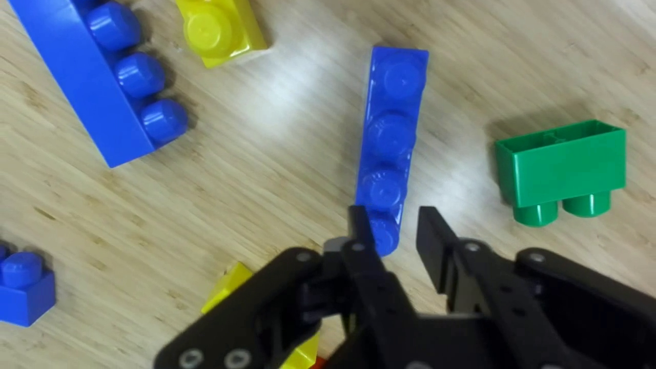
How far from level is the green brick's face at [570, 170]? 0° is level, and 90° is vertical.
2 degrees

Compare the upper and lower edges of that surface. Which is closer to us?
the upper edge

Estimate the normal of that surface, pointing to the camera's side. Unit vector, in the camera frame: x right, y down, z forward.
(-0.12, 0.34, -0.93)

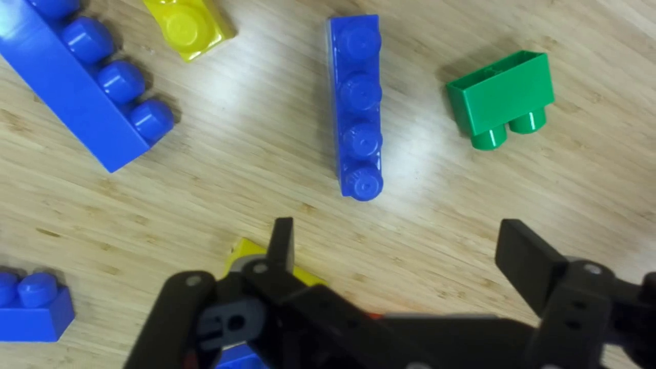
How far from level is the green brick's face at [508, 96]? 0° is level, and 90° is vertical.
3 degrees

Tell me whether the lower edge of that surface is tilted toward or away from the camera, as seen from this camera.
away from the camera

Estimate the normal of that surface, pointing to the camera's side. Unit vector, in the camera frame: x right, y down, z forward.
(0.03, 0.39, -0.92)

